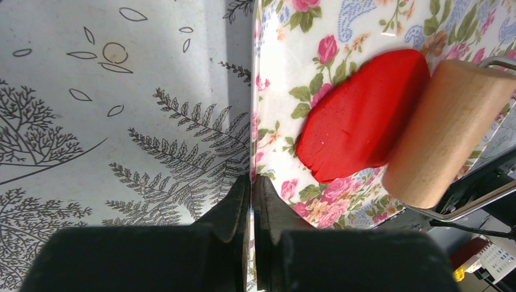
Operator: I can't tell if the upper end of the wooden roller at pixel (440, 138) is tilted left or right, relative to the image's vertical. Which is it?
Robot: Right
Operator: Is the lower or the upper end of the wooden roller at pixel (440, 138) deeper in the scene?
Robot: The lower end
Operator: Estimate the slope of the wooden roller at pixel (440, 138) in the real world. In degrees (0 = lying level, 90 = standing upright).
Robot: 3°
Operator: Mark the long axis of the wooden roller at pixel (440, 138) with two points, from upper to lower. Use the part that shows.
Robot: (479, 64) and (406, 203)
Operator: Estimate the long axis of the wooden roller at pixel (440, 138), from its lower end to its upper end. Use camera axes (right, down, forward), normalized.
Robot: [0.11, -0.86, -0.50]
